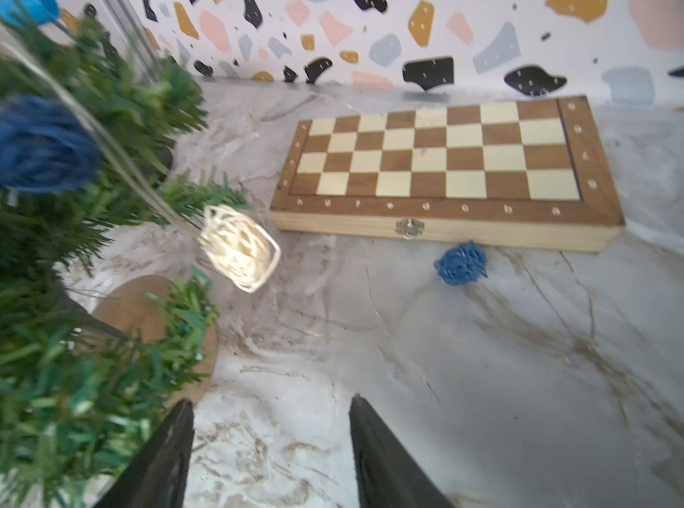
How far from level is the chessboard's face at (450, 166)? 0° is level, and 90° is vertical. 0°
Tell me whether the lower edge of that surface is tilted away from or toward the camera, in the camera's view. Toward
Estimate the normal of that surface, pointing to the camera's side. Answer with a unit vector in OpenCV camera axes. (-0.10, -0.51, -0.85)
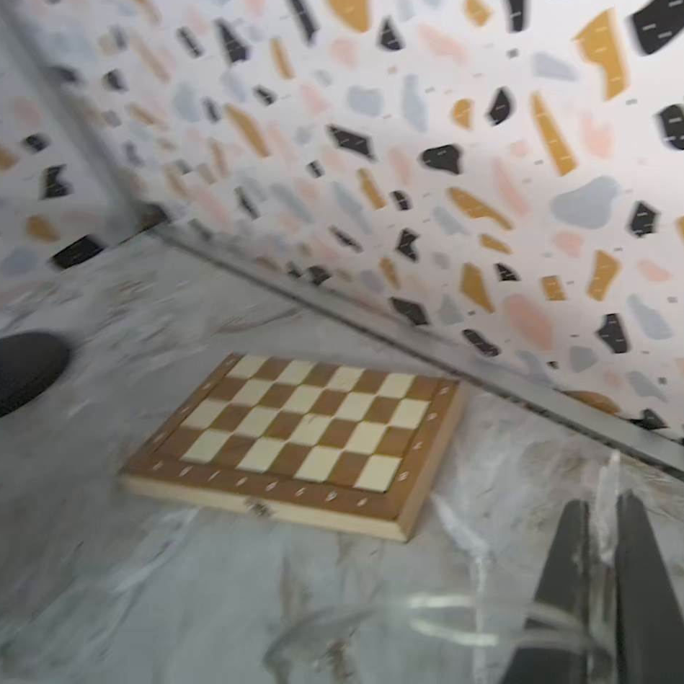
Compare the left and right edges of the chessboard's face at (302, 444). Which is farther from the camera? Left
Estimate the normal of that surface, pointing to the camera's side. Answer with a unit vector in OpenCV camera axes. (-0.33, -0.70, -0.63)
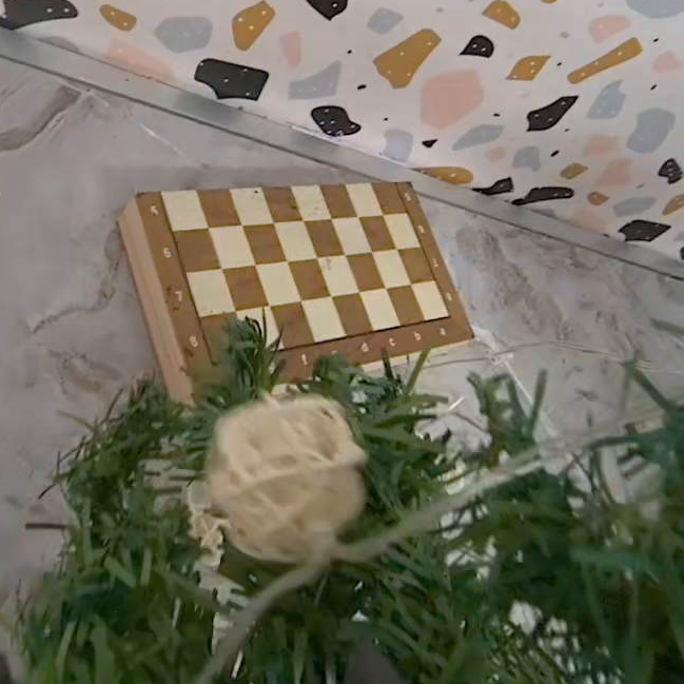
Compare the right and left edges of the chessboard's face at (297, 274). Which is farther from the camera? Right
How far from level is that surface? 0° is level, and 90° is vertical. 0°
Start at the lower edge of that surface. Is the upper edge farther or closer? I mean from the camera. Farther
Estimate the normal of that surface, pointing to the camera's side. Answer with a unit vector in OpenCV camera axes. (0.62, -0.35, -0.70)
